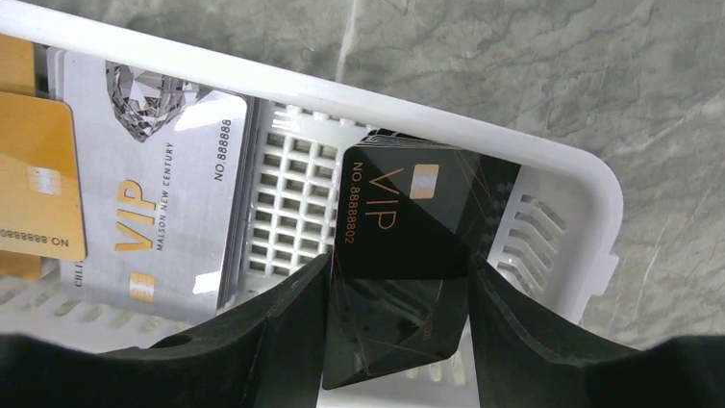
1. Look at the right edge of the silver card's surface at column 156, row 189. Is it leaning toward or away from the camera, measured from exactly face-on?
Toward.
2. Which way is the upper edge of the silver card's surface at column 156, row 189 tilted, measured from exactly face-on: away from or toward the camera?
Toward.
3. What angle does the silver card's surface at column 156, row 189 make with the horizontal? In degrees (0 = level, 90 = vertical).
1 deg.
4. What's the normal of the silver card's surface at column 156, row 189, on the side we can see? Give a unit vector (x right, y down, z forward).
[-0.10, 0.32, -0.94]
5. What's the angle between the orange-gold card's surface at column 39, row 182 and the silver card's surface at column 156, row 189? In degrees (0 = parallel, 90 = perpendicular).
1 deg.
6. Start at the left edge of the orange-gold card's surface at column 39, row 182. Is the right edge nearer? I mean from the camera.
Yes.
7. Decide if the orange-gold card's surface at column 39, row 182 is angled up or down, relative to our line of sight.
Down.
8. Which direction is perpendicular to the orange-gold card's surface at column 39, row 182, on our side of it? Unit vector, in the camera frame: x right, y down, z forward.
[-0.10, 0.30, -0.95]
